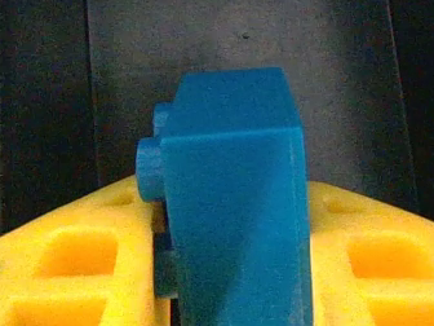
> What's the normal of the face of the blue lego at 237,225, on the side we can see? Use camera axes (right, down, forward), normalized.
(-0.03, 0.43, -0.90)
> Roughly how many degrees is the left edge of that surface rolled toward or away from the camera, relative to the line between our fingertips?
0 deg.
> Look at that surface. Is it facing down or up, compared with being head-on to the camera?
Down.
